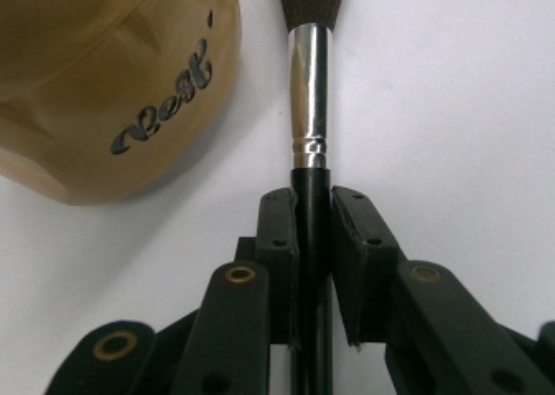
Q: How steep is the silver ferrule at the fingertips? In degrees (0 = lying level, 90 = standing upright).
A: 3°
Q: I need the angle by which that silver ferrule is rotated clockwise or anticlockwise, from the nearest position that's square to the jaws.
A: clockwise by 2°
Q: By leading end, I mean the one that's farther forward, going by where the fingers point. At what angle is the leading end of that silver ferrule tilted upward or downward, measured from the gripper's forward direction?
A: up by 65°
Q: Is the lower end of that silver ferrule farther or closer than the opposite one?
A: closer
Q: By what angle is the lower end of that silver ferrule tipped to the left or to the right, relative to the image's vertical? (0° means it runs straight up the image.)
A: left by 1°
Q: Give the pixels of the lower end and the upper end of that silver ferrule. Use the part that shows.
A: x=309, y=167 and x=310, y=23
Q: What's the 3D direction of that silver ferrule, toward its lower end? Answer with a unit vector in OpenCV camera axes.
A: [-0.02, 0.99, -0.13]
